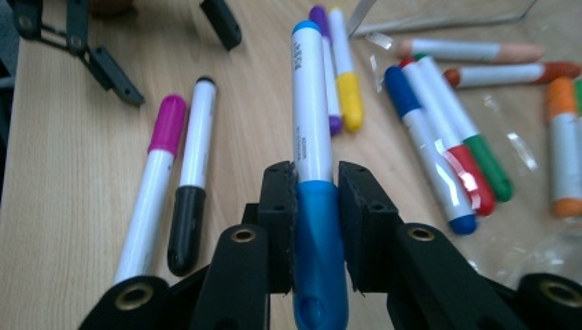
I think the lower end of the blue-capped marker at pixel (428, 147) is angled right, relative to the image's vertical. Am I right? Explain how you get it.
Ends: lower (469, 233); upper (388, 68)
Result: yep
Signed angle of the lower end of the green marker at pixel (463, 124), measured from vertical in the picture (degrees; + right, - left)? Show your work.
Ends: lower (510, 199); upper (419, 54)
Result: 32
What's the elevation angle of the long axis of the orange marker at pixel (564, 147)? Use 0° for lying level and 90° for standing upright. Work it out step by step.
Ends: upper (559, 77); lower (570, 217)
Axis, lower to upper (right, down, forward): x=0.38, y=-0.79, z=0.48
Up: x=0.10, y=-0.49, z=-0.87
Result: 1°
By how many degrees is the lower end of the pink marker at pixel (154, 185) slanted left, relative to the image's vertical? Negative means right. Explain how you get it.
Ends: lower (130, 284); upper (176, 95)
Result: 13
